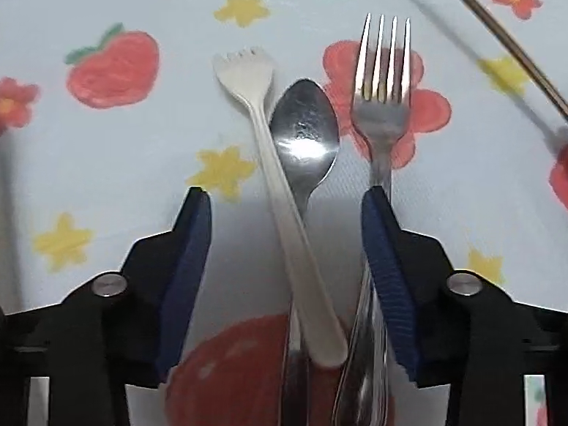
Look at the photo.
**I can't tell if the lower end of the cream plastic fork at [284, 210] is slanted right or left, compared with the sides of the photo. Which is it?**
Right.

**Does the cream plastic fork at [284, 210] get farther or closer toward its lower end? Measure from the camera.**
Closer.

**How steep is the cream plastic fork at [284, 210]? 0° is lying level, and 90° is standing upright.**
7 degrees.

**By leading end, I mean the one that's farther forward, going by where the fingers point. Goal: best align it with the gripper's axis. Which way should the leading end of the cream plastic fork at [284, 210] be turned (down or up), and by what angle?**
Turn it 47 degrees down.

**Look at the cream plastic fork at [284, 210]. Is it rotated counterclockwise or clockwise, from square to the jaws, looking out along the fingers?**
Counterclockwise.

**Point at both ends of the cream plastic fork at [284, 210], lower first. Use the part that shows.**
[333, 368] and [239, 49]

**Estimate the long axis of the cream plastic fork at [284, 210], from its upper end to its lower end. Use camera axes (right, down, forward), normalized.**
x=0.27, y=0.94, z=-0.20

